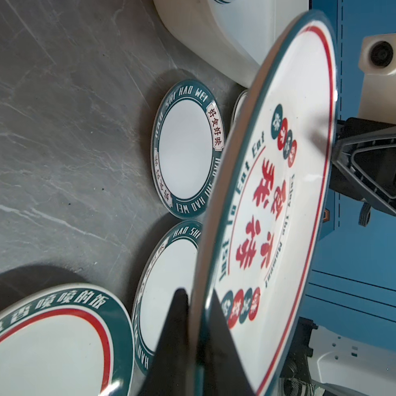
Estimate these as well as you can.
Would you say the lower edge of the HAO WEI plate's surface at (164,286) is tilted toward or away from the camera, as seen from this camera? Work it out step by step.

Normal (right, down, forward): (0.84, 0.12, -0.53)
Result: Away from the camera

